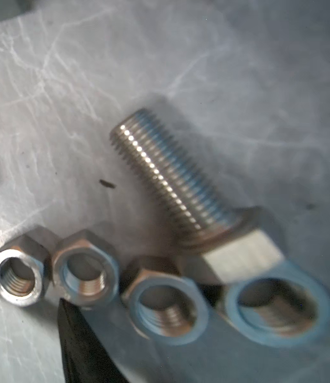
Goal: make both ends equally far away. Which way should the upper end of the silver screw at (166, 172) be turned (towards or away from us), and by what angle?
Turn it 3° away from us

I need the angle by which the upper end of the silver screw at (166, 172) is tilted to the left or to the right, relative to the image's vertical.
39° to the left

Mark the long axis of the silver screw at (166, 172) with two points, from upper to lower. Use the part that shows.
(124, 119) and (218, 235)

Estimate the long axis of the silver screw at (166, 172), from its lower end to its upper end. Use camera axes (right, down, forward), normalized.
x=-0.57, y=-0.82, z=-0.11

